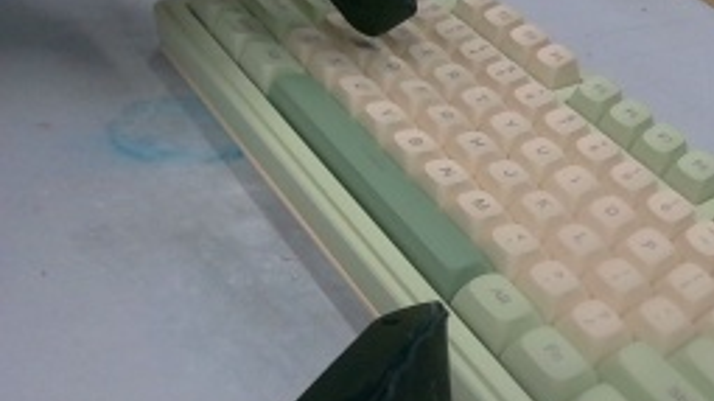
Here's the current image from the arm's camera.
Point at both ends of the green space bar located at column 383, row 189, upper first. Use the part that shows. column 281, row 75 and column 471, row 288
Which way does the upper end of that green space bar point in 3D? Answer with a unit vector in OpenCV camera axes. [-0.45, -0.55, 0.70]
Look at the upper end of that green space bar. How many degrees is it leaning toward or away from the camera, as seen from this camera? away from the camera by 46 degrees
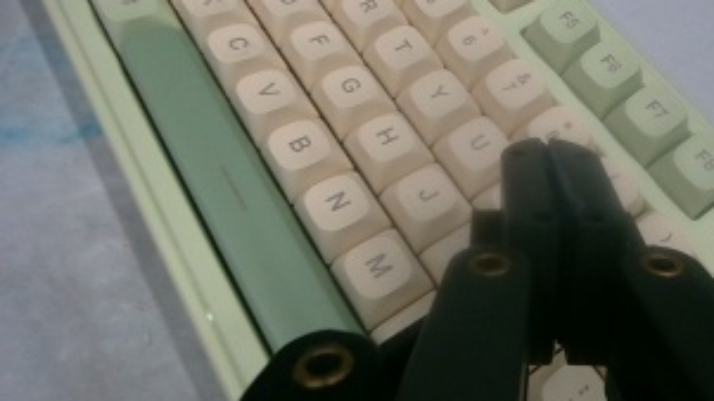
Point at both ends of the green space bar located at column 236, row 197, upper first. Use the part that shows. column 142, row 22 and column 321, row 354
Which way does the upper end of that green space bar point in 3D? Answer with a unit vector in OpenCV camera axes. [-0.48, -0.77, 0.43]
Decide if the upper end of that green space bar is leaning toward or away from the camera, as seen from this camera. away from the camera
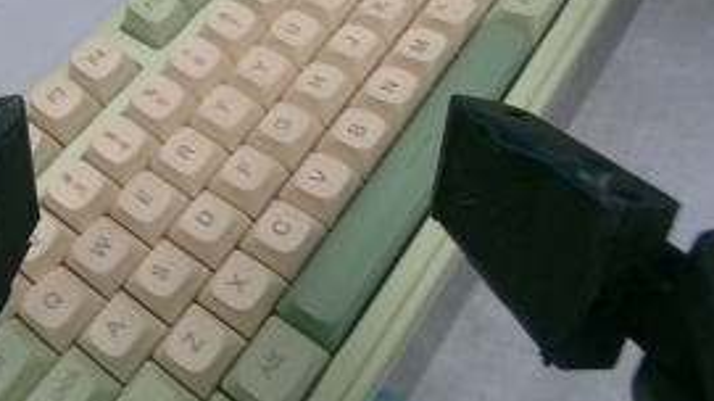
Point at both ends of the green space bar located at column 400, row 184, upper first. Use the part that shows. column 497, row 18 and column 309, row 337
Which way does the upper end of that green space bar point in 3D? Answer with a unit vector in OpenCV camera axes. [0.46, -0.77, 0.44]
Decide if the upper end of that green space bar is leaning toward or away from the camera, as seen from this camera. away from the camera
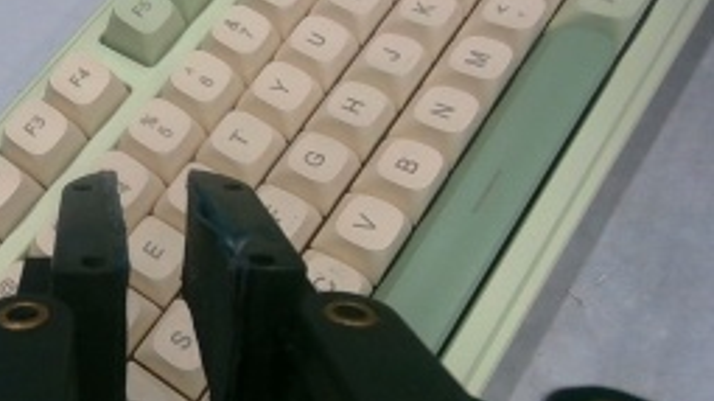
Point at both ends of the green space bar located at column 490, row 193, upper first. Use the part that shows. column 596, row 28 and column 402, row 332
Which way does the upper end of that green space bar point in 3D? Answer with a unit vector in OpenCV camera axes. [0.47, -0.72, 0.51]
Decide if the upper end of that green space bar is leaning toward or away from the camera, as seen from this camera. away from the camera
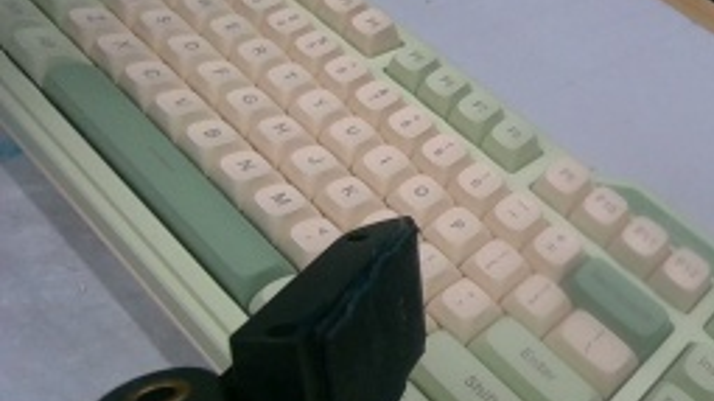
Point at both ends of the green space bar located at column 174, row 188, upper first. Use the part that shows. column 57, row 67 and column 271, row 290
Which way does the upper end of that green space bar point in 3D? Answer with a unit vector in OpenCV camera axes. [-0.60, -0.58, 0.55]
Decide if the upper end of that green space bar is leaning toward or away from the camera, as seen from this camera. away from the camera
